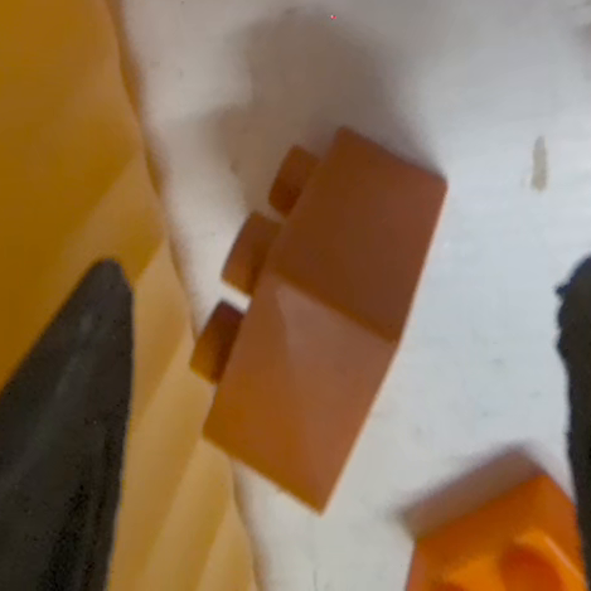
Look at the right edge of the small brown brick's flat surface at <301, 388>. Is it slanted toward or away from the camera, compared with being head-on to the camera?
toward

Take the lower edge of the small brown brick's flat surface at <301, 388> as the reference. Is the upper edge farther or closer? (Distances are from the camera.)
closer

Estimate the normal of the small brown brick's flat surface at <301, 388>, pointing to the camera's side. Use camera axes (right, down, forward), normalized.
[-0.32, 0.62, -0.72]

